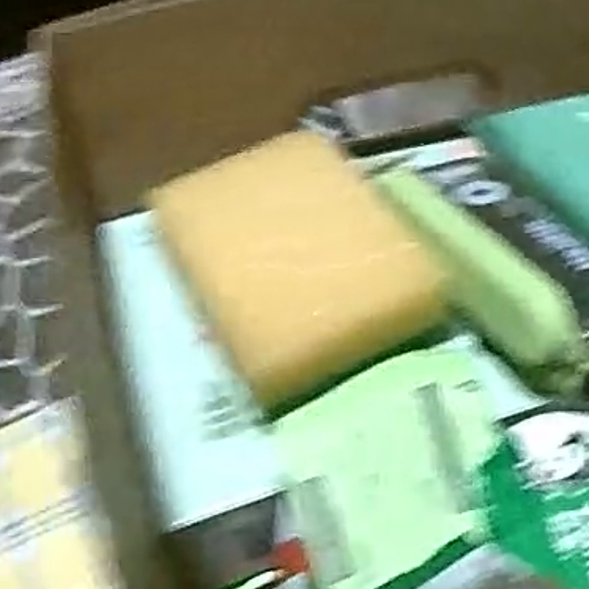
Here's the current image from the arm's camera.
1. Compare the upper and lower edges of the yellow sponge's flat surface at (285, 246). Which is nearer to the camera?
lower
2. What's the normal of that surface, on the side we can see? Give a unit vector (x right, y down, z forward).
x=-0.08, y=-0.66, z=-0.75
